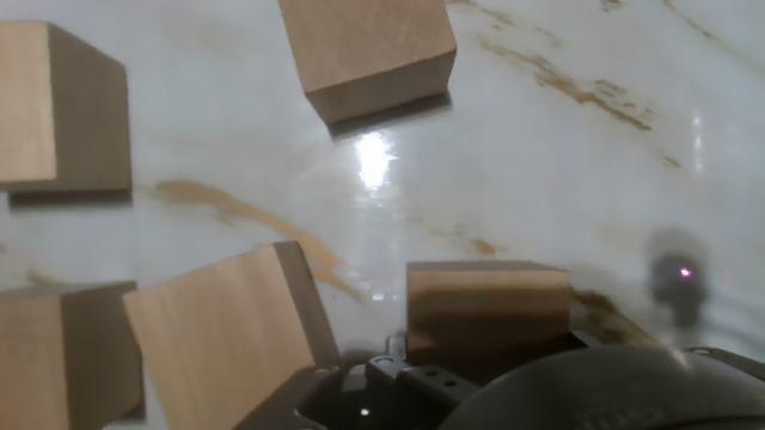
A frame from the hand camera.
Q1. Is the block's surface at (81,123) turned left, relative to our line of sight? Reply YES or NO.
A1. NO

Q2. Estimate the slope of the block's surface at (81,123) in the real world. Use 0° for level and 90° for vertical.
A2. 89°

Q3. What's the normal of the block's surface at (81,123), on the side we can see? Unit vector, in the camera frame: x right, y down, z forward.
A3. (1.00, -0.07, -0.03)

